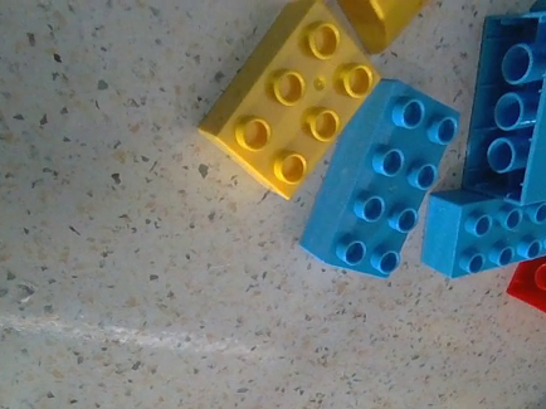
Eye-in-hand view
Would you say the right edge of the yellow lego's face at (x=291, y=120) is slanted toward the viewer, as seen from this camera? no
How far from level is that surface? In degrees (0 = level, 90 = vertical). 3 degrees
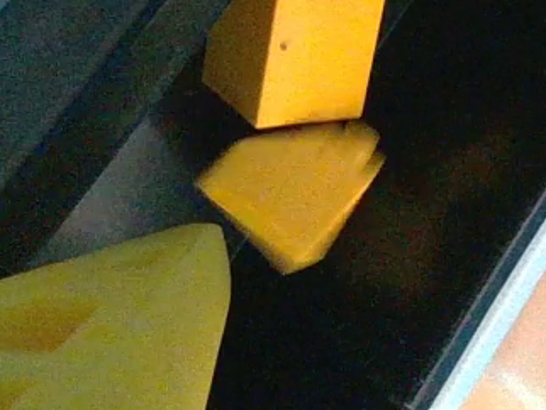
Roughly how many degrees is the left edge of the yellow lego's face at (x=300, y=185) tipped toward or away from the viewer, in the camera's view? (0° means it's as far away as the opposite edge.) 7 degrees toward
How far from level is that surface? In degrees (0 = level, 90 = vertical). 57 degrees
